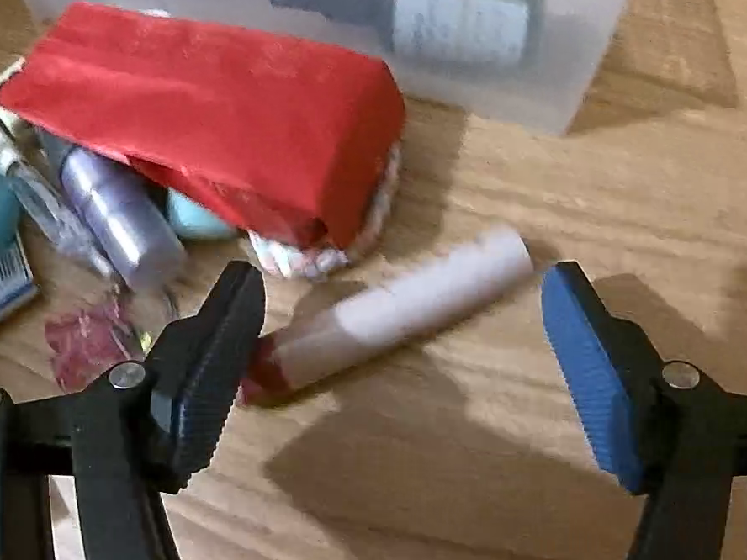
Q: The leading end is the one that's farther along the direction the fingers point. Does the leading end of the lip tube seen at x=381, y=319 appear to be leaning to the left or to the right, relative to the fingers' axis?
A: to the right
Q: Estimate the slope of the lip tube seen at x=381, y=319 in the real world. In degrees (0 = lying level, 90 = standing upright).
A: 1 degree
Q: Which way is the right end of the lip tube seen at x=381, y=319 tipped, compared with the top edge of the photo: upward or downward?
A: upward
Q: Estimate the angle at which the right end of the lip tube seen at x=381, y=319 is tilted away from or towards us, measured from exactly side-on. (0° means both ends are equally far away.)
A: 8 degrees away from us
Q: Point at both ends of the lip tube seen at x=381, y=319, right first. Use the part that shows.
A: x=525, y=244 and x=234, y=384
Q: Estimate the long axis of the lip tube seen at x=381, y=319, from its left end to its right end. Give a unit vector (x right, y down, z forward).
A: [0.89, -0.43, 0.14]
